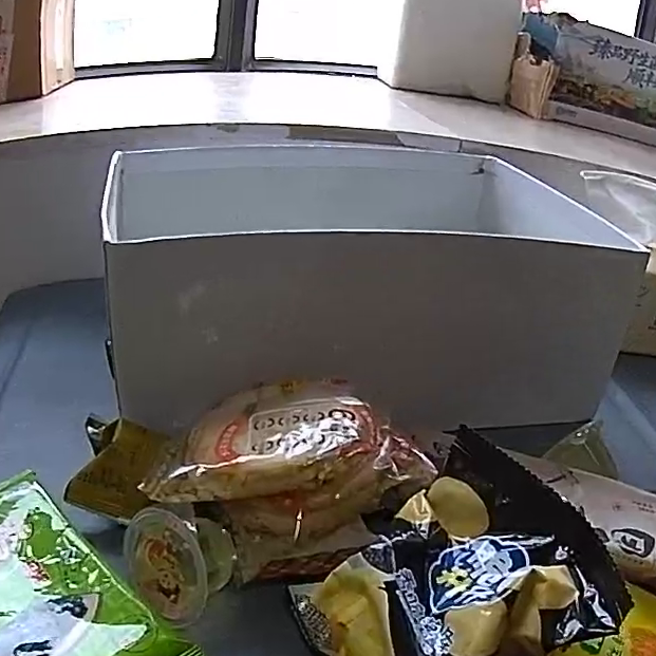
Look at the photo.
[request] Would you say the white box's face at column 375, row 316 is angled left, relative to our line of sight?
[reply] no
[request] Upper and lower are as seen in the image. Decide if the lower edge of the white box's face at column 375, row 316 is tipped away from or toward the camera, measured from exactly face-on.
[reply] away from the camera
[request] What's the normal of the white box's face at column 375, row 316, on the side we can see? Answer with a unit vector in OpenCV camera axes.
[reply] (0.27, 0.45, -0.85)
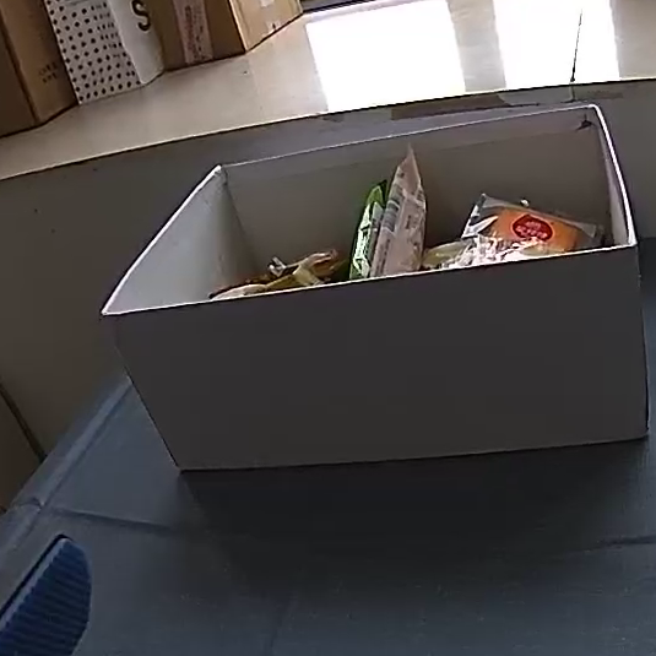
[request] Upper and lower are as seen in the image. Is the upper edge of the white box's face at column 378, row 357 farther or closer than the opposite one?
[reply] closer
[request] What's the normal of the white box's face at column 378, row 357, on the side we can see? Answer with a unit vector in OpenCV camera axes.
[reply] (-0.20, 0.57, -0.80)
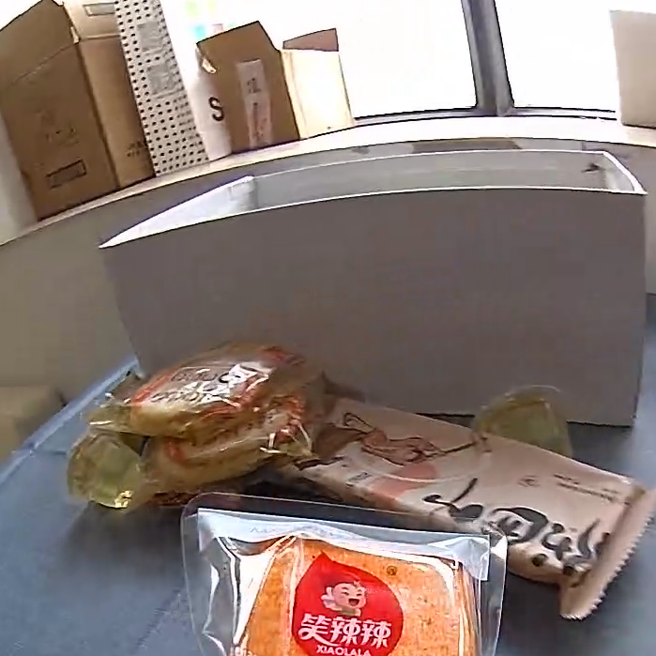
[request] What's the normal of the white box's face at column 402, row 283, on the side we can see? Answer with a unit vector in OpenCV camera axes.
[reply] (-0.32, 0.39, -0.86)
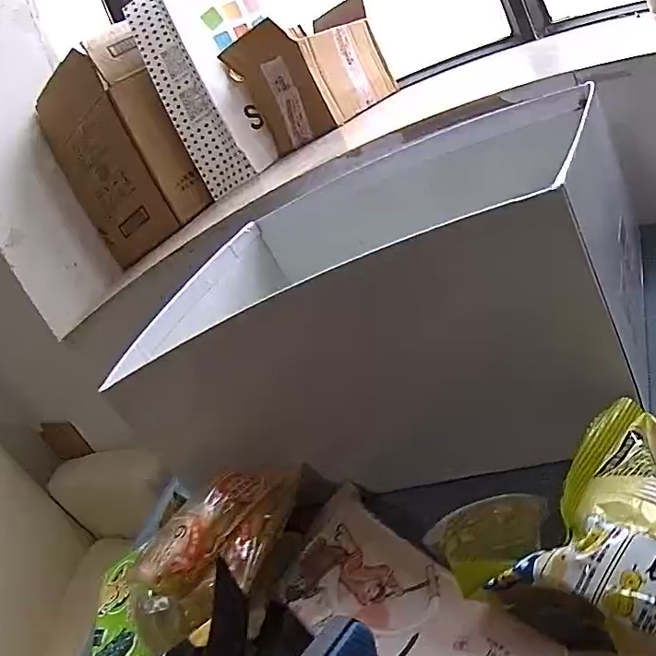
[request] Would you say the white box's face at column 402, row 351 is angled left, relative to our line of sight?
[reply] yes
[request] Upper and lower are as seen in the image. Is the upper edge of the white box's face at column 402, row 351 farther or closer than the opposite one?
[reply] closer
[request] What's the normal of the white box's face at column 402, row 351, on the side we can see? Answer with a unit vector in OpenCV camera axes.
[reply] (-0.37, 0.57, -0.73)
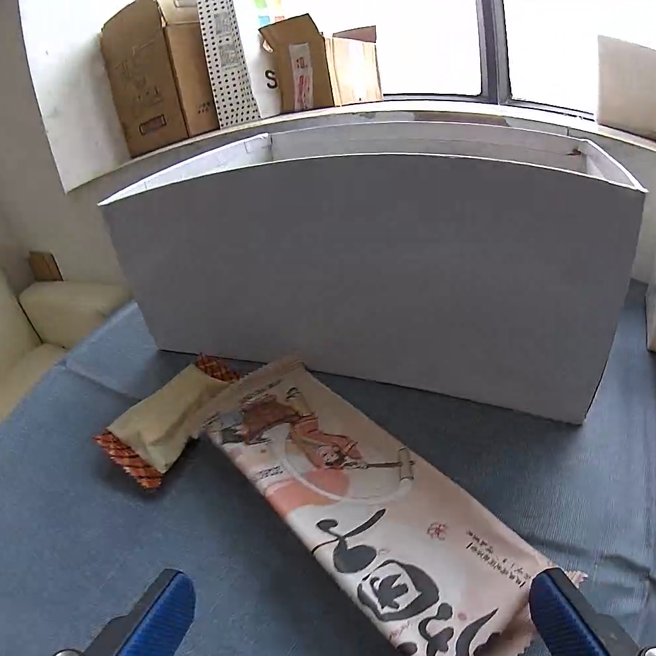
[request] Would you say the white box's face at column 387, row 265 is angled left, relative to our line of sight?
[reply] yes
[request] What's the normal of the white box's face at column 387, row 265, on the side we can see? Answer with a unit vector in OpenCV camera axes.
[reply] (-0.41, 0.53, -0.74)
